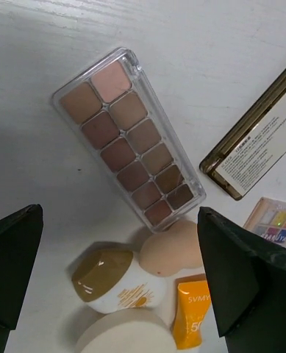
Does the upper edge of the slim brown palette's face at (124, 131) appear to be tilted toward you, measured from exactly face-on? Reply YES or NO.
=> YES
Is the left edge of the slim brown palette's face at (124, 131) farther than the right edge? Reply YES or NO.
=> NO
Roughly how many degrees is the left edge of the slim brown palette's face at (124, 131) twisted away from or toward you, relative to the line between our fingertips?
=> 20 deg toward me
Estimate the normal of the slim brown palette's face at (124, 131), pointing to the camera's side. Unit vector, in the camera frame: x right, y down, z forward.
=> [0.38, 0.44, -0.81]
